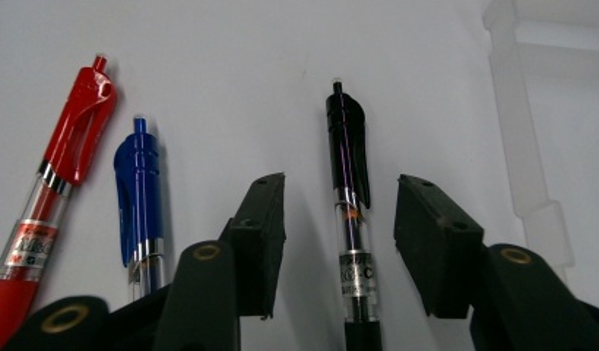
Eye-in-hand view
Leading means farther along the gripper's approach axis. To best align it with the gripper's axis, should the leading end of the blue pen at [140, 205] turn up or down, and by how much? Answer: turn it 53 deg down
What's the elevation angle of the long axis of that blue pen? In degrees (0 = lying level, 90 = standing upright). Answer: 1 deg
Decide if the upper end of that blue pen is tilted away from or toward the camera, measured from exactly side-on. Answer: away
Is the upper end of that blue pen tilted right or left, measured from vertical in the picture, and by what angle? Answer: 3 deg left
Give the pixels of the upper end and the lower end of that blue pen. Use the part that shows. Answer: [136, 117] and [145, 296]
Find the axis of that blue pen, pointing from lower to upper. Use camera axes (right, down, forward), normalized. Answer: [-0.22, -0.92, 0.34]
